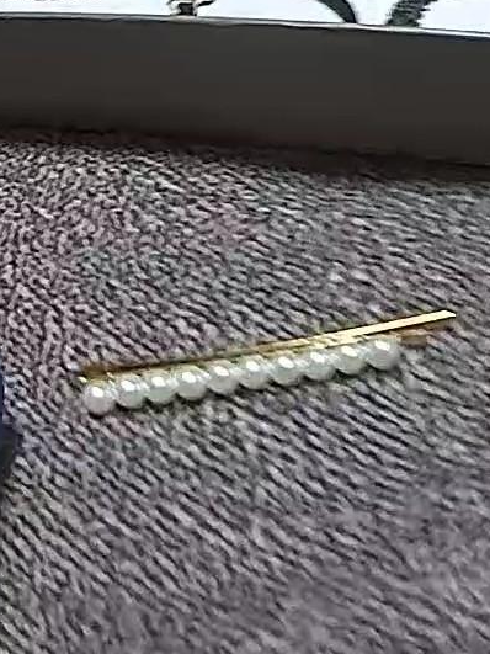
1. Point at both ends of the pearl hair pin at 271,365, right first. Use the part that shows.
458,327 and 82,394
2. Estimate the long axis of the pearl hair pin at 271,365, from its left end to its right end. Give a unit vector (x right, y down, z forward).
[0.98, -0.18, -0.04]
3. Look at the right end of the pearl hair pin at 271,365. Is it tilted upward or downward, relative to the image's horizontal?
Up
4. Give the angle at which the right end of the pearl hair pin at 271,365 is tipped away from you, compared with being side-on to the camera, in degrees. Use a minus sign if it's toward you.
-1
